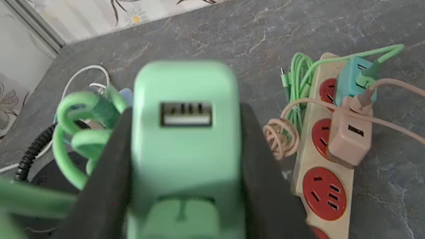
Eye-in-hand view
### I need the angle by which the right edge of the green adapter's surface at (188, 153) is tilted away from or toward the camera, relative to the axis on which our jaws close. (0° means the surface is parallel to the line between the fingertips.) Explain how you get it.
Normal (right, down, forward): [0.05, 0.15, -0.99]
Line between the fingertips: [1.00, -0.01, 0.08]
Result: 2° toward the camera

